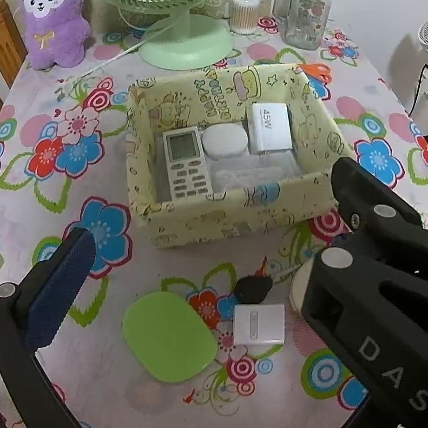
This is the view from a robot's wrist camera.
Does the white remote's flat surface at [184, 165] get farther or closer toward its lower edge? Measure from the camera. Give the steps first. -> Normal (right, down, forward): [-0.03, -0.42, -0.91]
Result: closer
